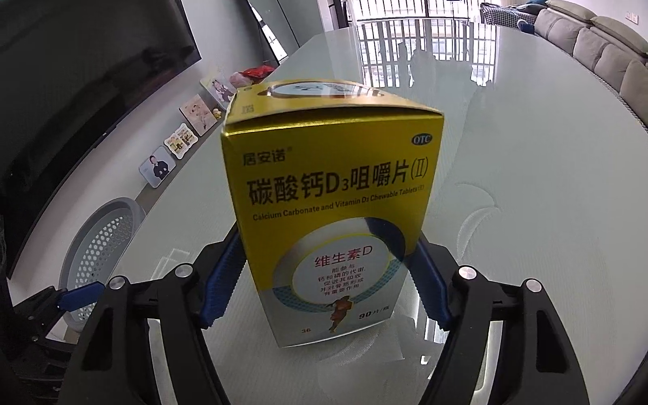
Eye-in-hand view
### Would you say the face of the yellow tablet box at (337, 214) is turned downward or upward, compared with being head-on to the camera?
downward

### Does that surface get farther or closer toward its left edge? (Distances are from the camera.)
closer

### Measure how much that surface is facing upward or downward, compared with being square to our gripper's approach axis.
11° downward

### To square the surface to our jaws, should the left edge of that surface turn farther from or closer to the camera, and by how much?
turn it 14° farther from the camera

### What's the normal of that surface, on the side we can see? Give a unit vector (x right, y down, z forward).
(0.24, 0.55, -0.80)

